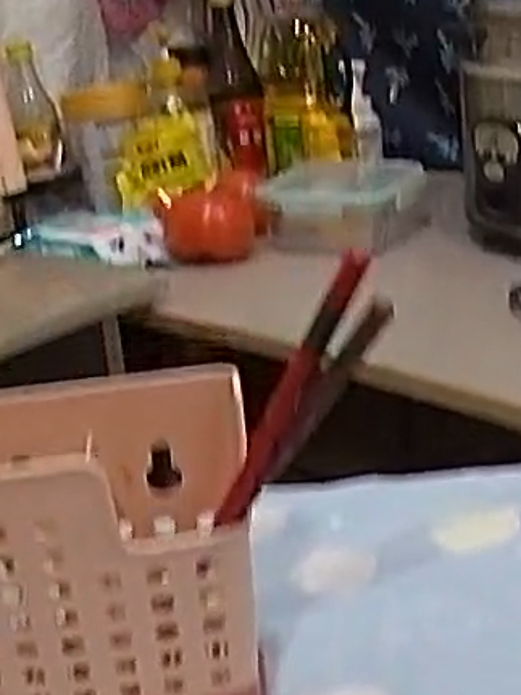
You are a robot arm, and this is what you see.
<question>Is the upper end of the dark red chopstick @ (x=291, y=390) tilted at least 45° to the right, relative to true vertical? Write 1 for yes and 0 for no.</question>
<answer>0</answer>
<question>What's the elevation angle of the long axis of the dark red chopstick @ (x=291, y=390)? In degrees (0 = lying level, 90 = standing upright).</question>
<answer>61°</answer>
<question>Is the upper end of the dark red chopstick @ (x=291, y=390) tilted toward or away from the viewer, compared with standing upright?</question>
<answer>Toward</answer>
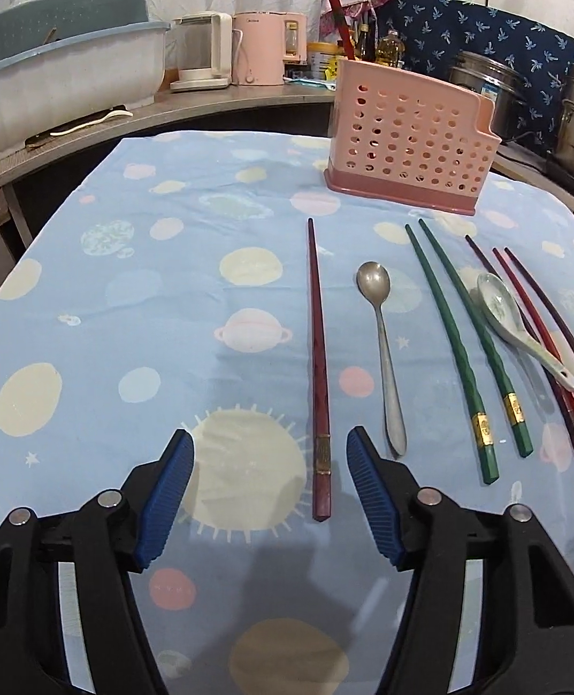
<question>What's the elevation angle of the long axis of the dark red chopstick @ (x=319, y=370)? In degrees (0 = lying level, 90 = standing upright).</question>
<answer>1°</answer>
